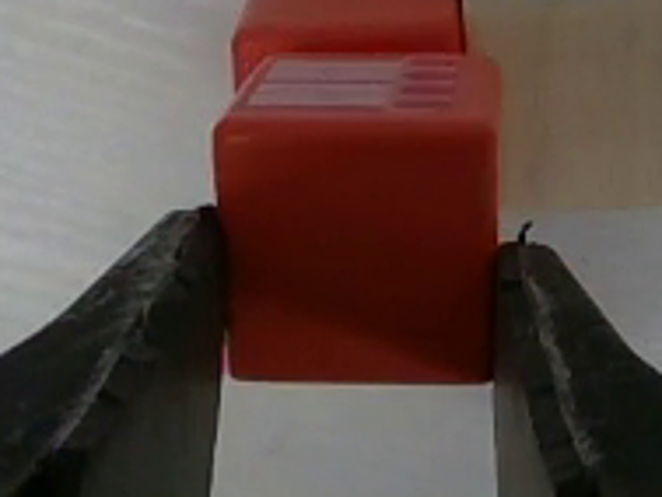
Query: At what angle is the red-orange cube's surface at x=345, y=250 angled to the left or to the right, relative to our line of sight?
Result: left by 4°
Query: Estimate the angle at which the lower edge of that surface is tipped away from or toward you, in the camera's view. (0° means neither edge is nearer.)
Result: away by 19°
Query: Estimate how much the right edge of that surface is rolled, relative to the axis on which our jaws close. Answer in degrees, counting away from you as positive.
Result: 0
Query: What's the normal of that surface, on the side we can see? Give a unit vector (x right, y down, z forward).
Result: (-0.07, 0.32, -0.94)
